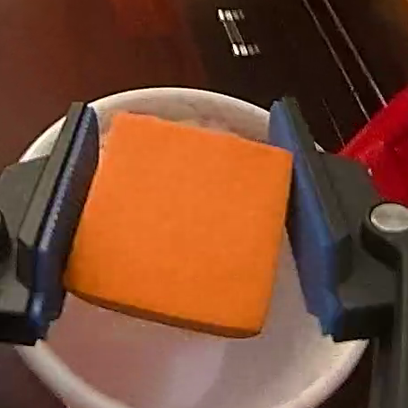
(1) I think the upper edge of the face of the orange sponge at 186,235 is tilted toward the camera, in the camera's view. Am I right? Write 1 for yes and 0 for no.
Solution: 0
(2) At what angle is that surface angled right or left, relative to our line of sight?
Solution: right by 4°
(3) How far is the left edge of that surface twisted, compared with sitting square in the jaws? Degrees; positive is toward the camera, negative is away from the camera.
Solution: 3
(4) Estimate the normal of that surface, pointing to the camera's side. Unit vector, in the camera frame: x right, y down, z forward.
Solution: x=0.09, y=-0.32, z=-0.94
